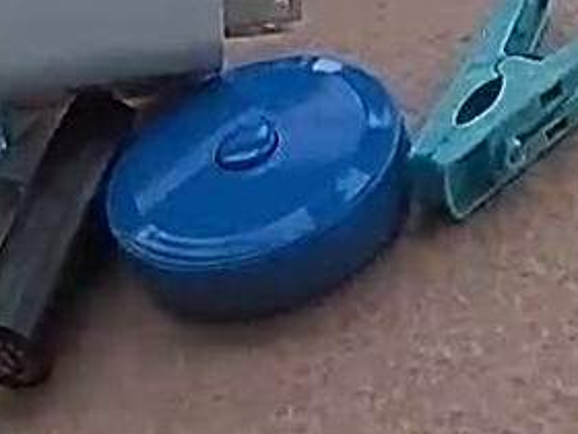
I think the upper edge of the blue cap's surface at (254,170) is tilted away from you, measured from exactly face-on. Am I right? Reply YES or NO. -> YES
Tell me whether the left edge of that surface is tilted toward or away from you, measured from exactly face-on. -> away
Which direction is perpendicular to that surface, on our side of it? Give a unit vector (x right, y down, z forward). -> (-0.28, -0.66, -0.69)
